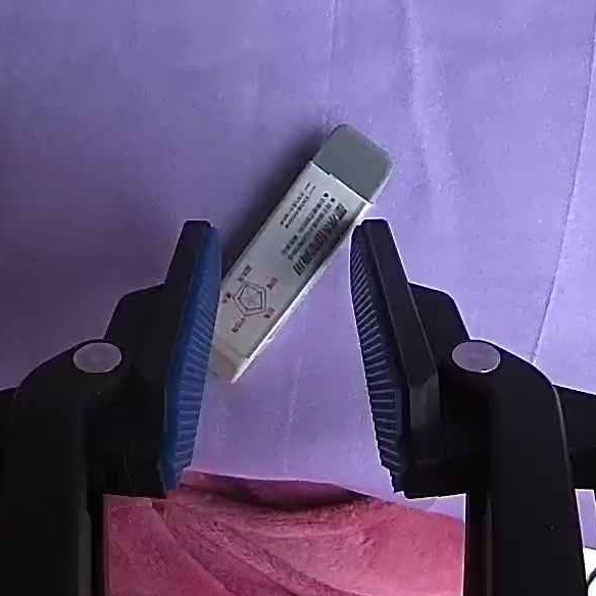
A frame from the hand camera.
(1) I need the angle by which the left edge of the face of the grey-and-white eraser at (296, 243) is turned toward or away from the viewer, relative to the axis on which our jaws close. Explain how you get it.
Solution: Normal (right, down, forward): x=-0.23, y=0.17, z=-0.96
Line between the fingertips: x=1.00, y=0.00, z=0.02
Result: 15 degrees away from the viewer
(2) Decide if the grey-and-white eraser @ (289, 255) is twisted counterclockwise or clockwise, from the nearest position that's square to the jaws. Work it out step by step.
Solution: Ends: upper (367, 136); lower (208, 371)
Axis, lower to upper (right, down, forward): x=0.54, y=-0.79, z=-0.27
Fingers: x=-0.02, y=-0.57, z=0.82
Result: clockwise
